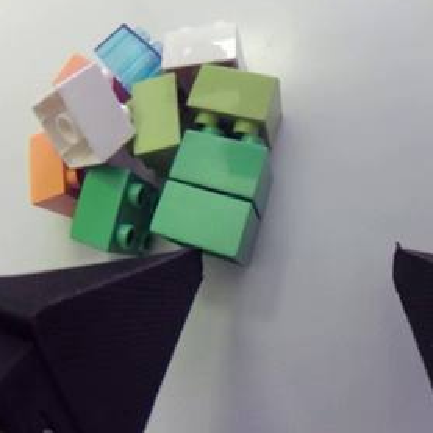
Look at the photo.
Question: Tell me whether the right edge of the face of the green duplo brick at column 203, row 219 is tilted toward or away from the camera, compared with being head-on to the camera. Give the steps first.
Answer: Normal (right, down, forward): (-0.22, -0.18, -0.96)
Result: toward

